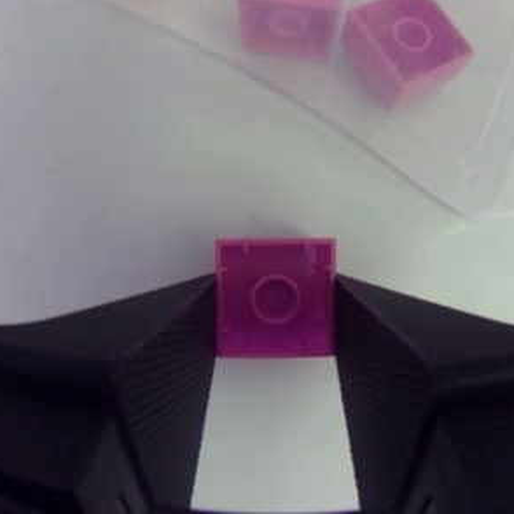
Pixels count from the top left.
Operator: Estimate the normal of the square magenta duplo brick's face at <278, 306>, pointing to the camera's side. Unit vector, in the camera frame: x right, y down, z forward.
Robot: [-0.06, 0.01, -1.00]
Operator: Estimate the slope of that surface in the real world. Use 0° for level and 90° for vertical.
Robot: 3°
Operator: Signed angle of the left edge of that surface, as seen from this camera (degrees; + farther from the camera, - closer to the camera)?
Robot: 0
